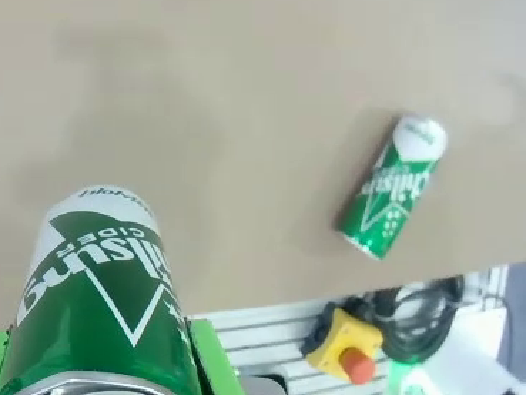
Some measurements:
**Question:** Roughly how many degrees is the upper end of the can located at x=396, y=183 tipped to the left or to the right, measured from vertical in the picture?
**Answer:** 30 degrees right.

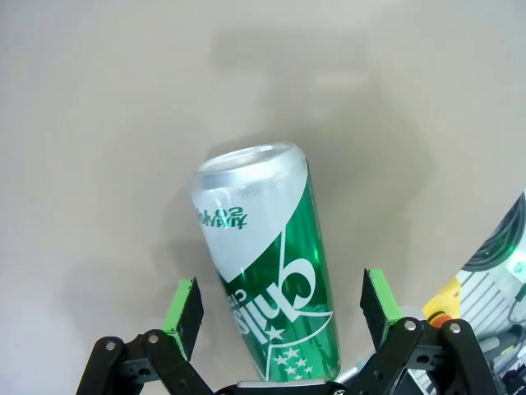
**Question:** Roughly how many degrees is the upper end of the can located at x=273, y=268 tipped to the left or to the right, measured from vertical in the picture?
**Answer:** 14 degrees left.

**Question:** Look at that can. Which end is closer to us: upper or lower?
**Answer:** Upper.

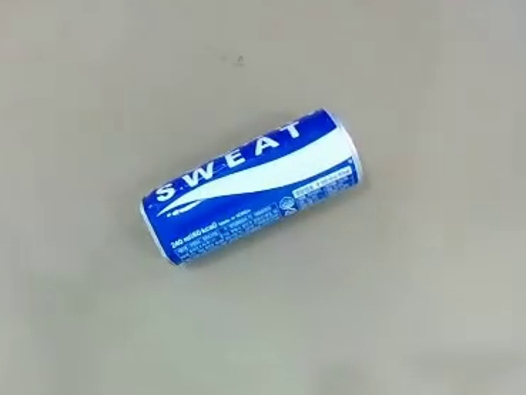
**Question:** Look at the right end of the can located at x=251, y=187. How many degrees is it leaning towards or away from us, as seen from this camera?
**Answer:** 1 degree towards.

